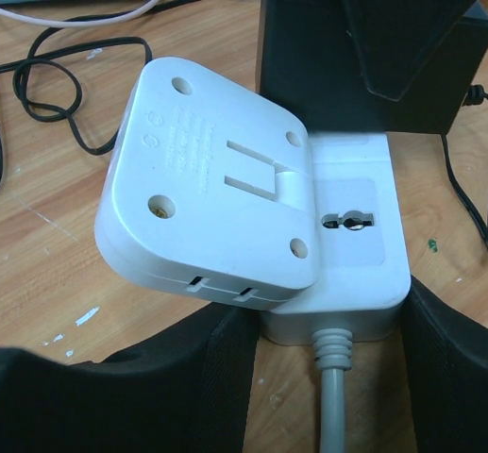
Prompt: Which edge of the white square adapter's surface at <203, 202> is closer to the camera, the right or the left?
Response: The left edge.

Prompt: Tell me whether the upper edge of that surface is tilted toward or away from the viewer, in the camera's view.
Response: Away from the viewer.

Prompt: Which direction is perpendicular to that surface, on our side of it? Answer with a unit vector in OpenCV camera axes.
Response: [0.45, -0.48, -0.75]

